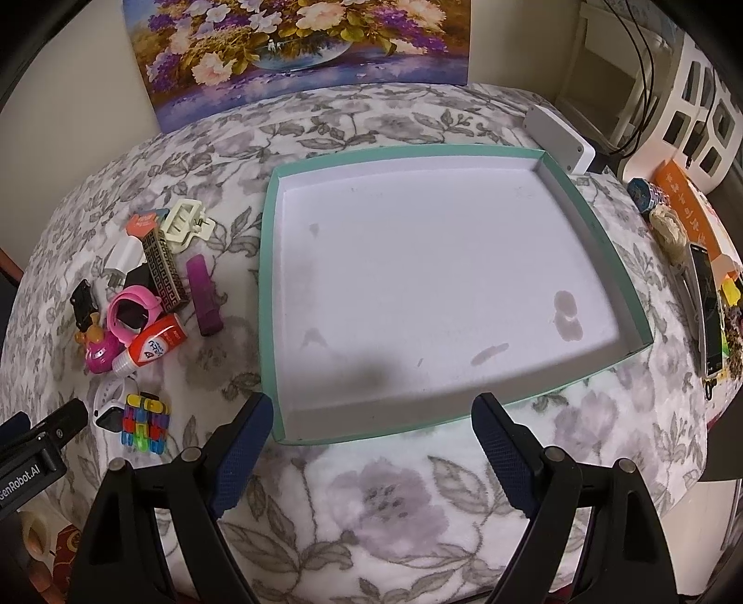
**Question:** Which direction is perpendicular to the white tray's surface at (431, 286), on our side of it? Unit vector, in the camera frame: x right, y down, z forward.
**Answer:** [-0.04, -0.43, -0.90]

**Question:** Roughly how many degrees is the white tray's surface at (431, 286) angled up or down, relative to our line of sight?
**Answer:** Up by 29°.

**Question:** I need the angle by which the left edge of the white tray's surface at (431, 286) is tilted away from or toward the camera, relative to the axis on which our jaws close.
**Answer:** Away by 3°.

